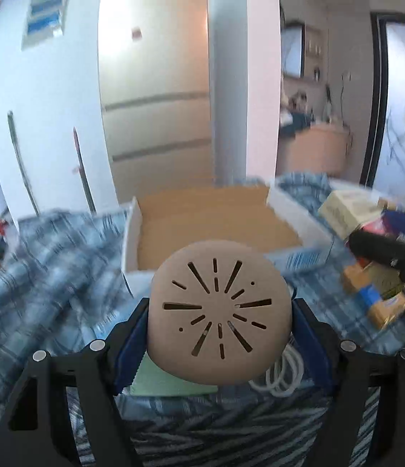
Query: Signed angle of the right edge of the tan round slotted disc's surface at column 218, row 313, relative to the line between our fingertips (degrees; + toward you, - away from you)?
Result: -3
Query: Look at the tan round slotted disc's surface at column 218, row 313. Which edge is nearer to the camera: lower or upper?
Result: lower
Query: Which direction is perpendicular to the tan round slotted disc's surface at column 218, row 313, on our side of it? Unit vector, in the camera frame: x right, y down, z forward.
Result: x=-0.01, y=-0.56, z=-0.83
